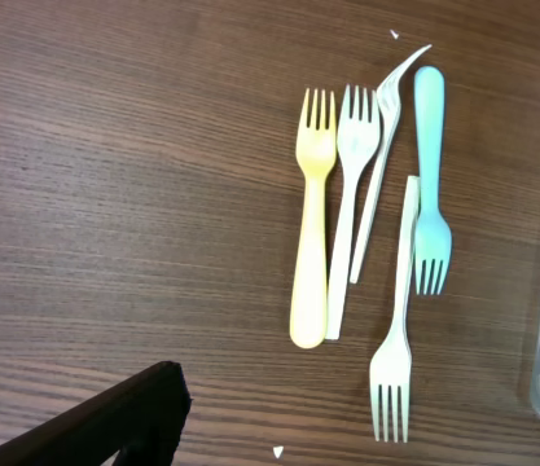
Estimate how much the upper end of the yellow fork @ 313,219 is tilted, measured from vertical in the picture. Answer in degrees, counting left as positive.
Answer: -3
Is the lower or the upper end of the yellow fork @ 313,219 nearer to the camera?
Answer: lower
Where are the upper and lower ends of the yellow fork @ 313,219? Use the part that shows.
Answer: 320,90 and 307,347
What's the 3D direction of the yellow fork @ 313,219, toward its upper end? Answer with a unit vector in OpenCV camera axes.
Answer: (0.06, -0.99, 0.13)
